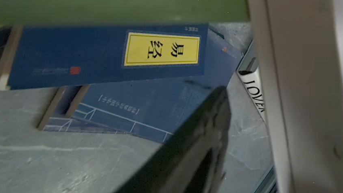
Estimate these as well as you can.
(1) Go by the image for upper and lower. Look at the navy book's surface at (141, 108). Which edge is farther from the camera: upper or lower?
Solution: lower
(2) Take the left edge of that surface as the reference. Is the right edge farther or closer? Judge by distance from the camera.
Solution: farther
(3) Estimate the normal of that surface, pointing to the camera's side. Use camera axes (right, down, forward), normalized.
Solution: [0.67, 0.22, -0.71]
